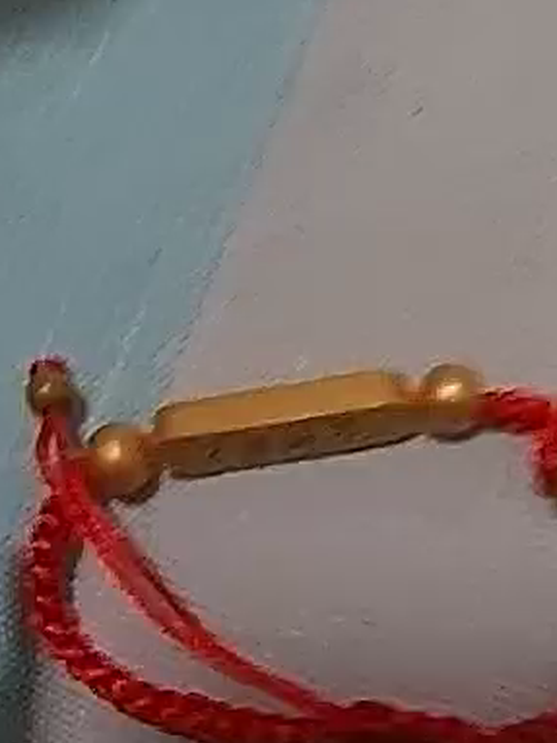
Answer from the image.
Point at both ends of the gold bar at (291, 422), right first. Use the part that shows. (428, 395) and (154, 447)
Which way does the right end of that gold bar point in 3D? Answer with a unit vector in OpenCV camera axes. (0.97, -0.19, -0.17)
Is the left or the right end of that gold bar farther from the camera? Left.
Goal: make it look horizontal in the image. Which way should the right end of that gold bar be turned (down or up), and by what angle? Turn it 11° down.
